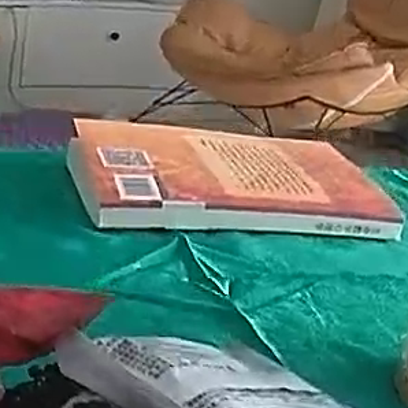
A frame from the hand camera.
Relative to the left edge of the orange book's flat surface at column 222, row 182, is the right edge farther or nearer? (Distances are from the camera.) Farther.
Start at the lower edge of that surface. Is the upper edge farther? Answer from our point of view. Yep.
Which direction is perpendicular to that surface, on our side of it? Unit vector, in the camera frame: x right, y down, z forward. [0.18, -0.90, -0.39]
